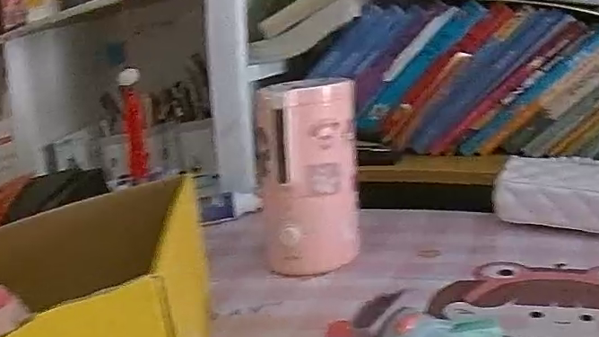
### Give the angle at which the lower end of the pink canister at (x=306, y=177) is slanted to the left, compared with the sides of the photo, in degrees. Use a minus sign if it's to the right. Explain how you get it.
Ends: lower (x=313, y=275); upper (x=303, y=81)
Result: -3

